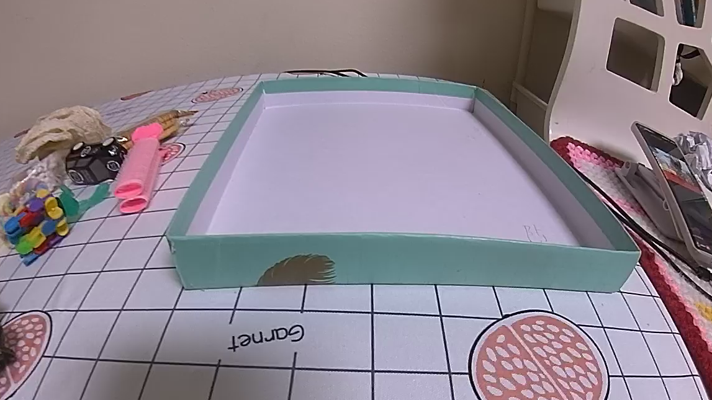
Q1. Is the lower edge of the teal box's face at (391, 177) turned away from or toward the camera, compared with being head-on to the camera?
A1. Toward the camera.

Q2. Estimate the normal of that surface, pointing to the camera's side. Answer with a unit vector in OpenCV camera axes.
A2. [0.03, -0.86, -0.51]

